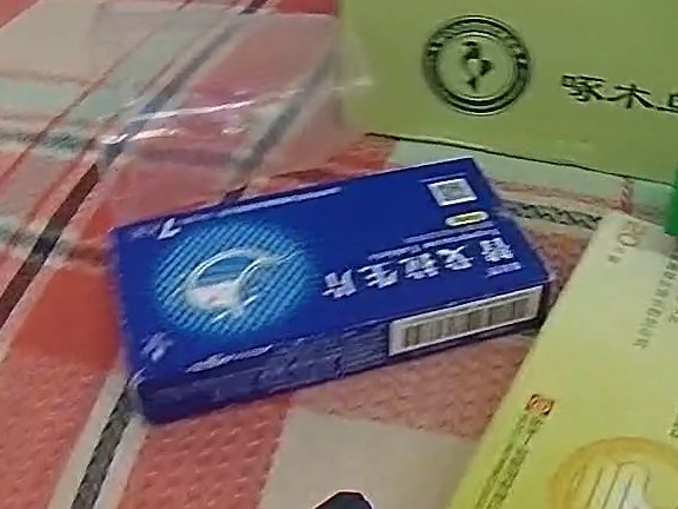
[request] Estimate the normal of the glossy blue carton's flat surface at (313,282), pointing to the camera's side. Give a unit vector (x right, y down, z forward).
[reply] [-0.01, -0.73, -0.69]
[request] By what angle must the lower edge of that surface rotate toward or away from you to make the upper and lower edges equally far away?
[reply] turn it away from me by 45 deg
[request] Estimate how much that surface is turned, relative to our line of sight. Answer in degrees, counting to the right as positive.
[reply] -3
